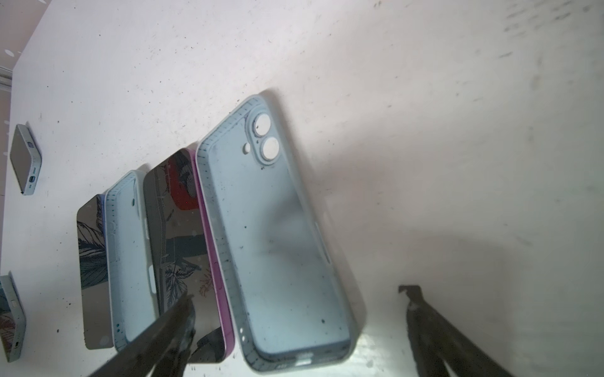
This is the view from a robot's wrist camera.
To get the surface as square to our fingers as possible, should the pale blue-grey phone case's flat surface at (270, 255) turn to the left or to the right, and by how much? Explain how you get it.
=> Normal (right, down, forward): (-0.45, -0.06, -0.89)
Fingers: (-0.01, -0.46, 0.89)
Result: turn it 32 degrees right
